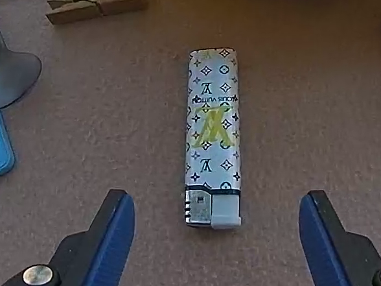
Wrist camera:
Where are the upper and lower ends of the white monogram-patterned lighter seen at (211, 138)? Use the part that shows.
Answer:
(213, 48) and (210, 229)
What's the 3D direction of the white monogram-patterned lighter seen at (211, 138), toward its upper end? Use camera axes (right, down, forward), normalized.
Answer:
x=0.04, y=-0.95, z=0.32
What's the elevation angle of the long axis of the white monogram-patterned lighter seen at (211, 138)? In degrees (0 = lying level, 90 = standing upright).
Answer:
0°.
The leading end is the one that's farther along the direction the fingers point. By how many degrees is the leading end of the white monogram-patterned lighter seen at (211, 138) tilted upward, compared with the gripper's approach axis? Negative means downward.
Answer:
49
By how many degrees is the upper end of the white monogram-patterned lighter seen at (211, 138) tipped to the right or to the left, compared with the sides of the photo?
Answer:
1° right.
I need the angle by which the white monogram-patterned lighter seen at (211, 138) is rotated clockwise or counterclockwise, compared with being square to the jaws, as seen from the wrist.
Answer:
1° CW.
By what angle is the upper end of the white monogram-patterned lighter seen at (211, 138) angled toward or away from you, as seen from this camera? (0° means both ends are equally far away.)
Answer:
21° away.
